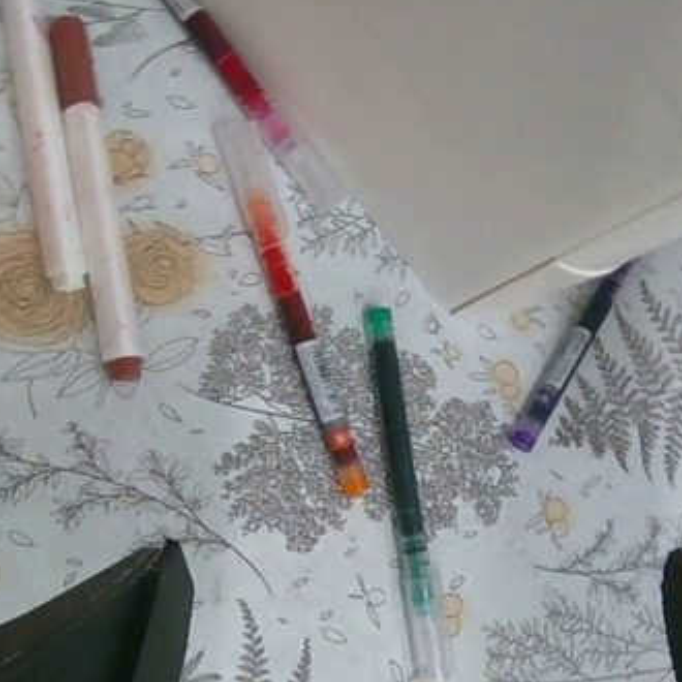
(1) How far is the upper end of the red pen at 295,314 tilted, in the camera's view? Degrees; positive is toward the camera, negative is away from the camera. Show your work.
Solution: Ends: upper 229,118; lower 358,495
Axis, lower to upper (right, down, forward): [-0.32, -0.94, 0.08]
Result: -7
